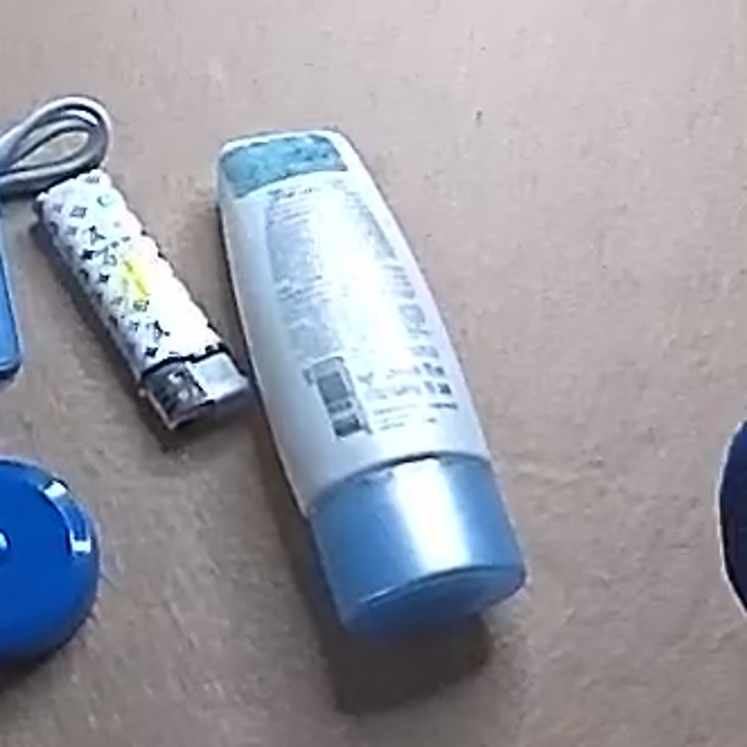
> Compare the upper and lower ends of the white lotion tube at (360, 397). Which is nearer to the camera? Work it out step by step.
Ends: upper (275, 128); lower (442, 665)
Axis, lower to upper (right, down, forward): [-0.27, -0.81, 0.52]
Result: Lower
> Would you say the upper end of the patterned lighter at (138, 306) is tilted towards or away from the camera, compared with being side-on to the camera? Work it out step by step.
Ends: upper (59, 181); lower (217, 429)
Axis, lower to upper (right, down, forward): [-0.54, -0.73, 0.41]
Result: Away
